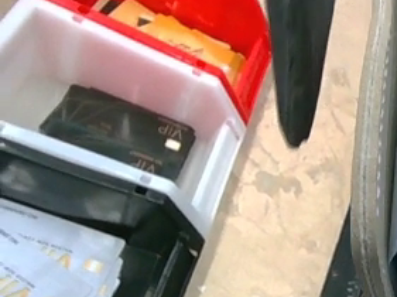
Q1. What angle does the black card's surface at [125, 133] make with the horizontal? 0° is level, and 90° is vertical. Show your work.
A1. Normal (right, down, forward): [0.27, -0.58, -0.77]
Up: [0.22, -0.52, -0.82]
Result: 5°

